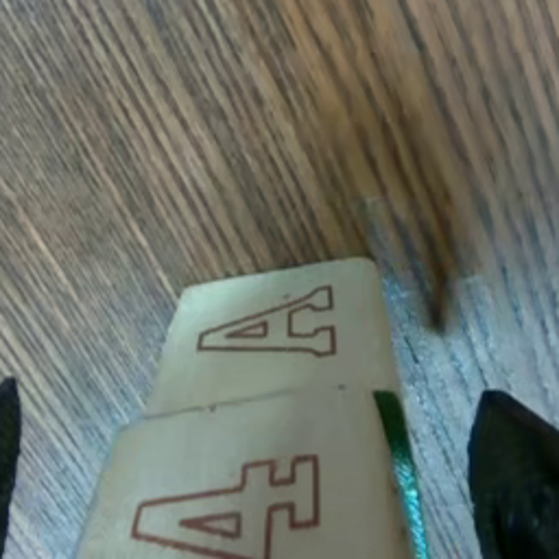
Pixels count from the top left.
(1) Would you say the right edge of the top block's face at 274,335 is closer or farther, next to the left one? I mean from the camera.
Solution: Closer.
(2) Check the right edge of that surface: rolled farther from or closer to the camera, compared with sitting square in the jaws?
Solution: Closer to the camera.
